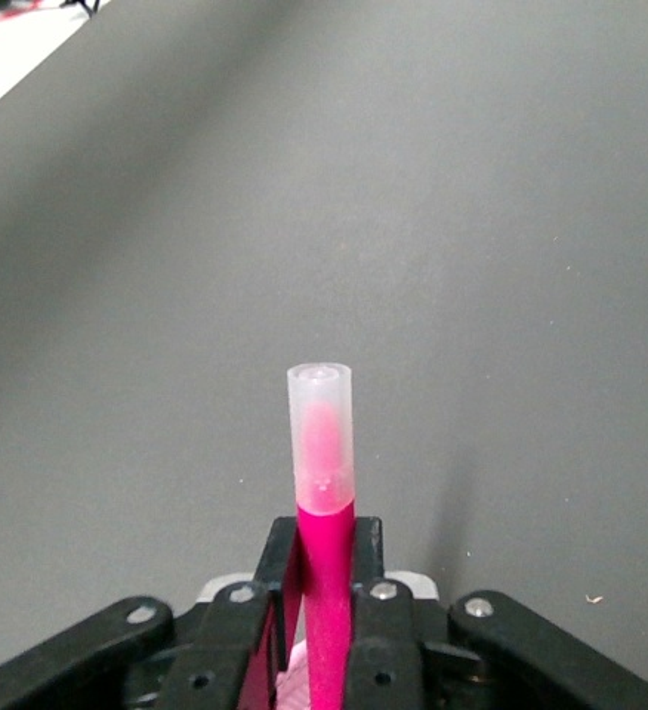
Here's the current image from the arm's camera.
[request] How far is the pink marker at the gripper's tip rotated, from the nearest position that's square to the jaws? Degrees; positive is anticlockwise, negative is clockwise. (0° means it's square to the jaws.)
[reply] 0
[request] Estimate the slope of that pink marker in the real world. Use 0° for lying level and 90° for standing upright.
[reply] 51°
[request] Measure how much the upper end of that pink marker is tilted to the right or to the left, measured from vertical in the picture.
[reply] 2° left
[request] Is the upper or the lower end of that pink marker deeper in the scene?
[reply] Lower
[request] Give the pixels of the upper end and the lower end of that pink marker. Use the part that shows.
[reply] 318,364 and 331,709
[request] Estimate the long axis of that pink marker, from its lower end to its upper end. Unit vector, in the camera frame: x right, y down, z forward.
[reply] [-0.03, -0.96, -0.27]
